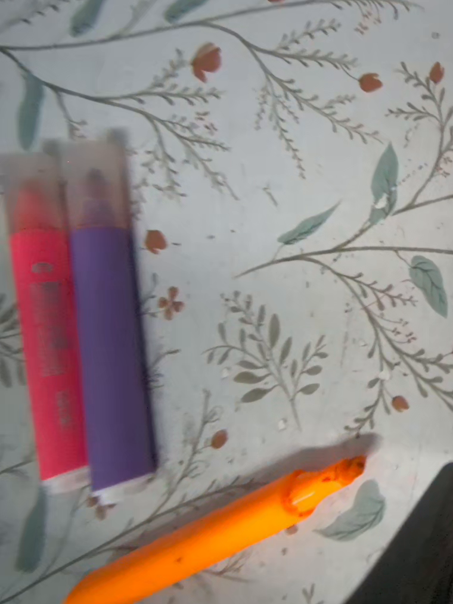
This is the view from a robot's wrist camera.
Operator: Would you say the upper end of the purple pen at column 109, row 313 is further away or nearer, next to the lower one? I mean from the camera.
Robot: Further away
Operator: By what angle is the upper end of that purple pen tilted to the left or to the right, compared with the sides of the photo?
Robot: 5° to the left
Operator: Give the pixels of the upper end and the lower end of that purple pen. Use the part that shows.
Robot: column 93, row 130 and column 125, row 497
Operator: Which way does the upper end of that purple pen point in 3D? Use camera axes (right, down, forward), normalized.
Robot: x=-0.14, y=-0.97, z=0.22
